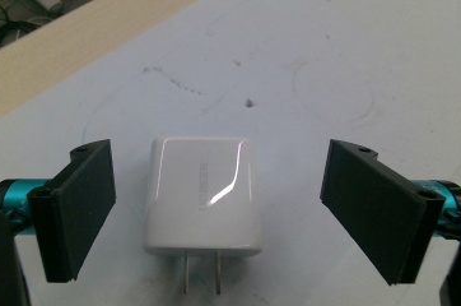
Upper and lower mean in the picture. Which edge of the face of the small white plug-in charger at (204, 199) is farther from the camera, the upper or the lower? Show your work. Normal (right, down, forward): x=0.15, y=-0.43, z=-0.89
Result: Upper.
